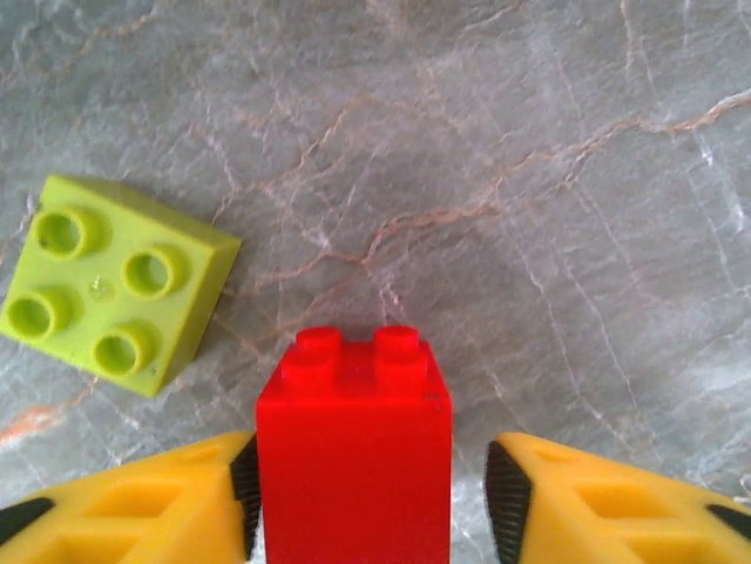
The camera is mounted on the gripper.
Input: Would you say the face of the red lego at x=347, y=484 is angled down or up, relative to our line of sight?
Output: Down
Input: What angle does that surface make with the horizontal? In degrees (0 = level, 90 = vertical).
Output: 1°
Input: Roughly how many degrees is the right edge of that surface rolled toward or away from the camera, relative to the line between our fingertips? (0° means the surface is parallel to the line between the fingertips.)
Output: 1° away
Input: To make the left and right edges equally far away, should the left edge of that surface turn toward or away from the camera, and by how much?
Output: Turn it 3° toward the camera
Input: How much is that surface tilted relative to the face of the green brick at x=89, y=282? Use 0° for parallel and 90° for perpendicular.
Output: 2°
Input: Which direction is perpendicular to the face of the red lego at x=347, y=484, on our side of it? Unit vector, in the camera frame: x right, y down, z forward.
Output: x=0.01, y=0.15, z=-0.99
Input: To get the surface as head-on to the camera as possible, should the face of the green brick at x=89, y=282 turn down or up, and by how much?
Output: Turn it 12° up
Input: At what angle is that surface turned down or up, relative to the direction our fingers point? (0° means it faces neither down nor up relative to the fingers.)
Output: 16° up
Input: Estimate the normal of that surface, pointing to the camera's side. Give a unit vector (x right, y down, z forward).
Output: x=-0.02, y=0.17, z=-0.99
